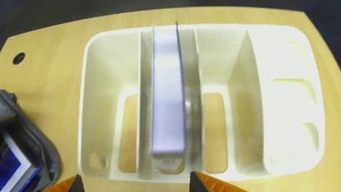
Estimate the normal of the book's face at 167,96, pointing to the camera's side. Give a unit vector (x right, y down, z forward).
(0.01, -0.46, -0.89)
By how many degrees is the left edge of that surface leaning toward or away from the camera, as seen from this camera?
0 degrees
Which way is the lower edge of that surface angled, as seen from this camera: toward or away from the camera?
Toward
